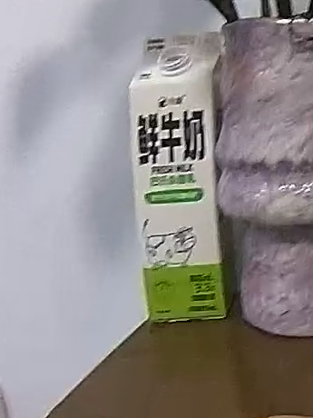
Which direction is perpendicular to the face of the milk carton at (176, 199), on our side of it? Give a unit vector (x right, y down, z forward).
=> x=-0.27, y=0.23, z=-0.94
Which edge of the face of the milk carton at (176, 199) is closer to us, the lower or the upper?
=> upper
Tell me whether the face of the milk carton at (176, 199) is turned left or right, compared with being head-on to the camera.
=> left
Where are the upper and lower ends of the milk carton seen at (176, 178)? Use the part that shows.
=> (177, 35) and (187, 322)
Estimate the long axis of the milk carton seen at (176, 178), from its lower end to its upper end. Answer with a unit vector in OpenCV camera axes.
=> x=-0.09, y=-0.98, z=-0.20
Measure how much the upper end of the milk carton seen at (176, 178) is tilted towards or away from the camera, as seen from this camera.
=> towards by 10°
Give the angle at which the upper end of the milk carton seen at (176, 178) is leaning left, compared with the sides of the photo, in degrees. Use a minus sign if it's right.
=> 2
